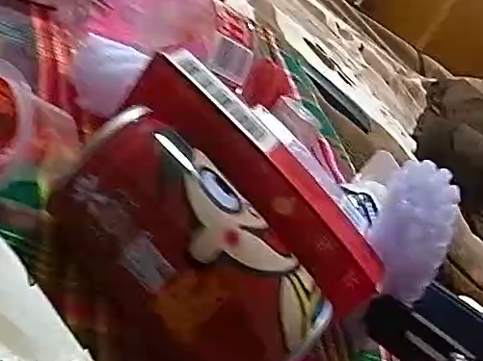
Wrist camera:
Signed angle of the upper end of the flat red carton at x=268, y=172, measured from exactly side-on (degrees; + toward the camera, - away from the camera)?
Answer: 1
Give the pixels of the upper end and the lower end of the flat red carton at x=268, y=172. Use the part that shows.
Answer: x=152, y=58 and x=371, y=297
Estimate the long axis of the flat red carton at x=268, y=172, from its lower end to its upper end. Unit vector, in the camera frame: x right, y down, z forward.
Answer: [-0.70, -0.71, 0.00]
